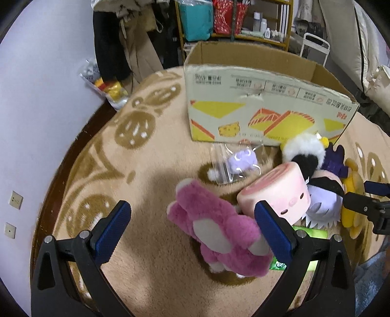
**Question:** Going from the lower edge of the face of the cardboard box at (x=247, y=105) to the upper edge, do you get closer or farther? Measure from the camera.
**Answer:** Closer.

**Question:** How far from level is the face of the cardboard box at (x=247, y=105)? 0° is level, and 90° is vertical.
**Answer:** 90°.

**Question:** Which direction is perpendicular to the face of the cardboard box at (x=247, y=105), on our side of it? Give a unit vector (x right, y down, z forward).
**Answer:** x=-0.13, y=0.83, z=-0.53

